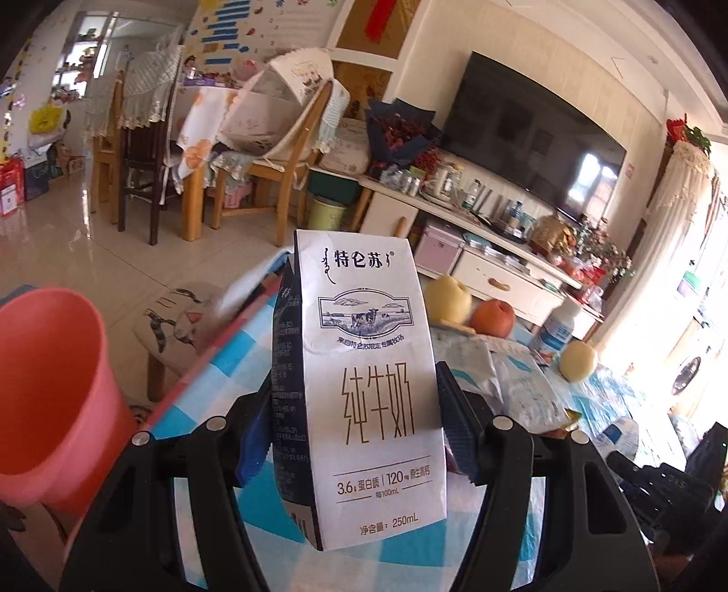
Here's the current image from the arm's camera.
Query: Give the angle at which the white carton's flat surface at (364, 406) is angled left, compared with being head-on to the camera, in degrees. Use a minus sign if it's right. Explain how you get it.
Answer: Normal (right, down, forward): (0.35, -0.32, -0.88)
Result: -21
